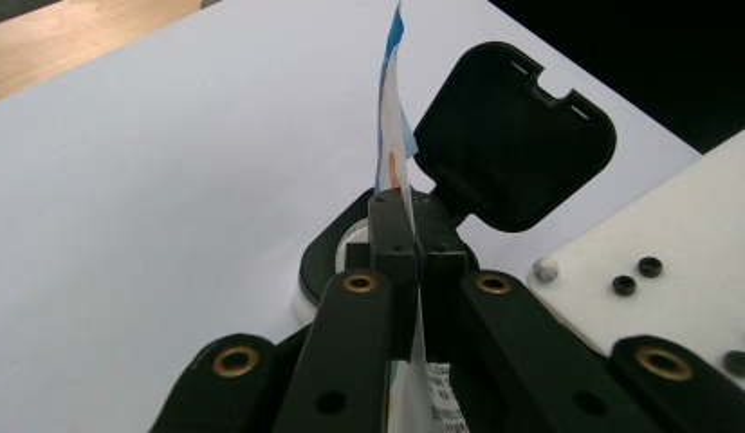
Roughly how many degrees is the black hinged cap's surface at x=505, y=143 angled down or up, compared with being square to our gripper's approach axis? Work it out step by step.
Normal (right, down, forward): (-0.55, 0.47, -0.69)
Fingers: (-0.02, -0.30, 0.95)
Result: Down by 17 degrees.
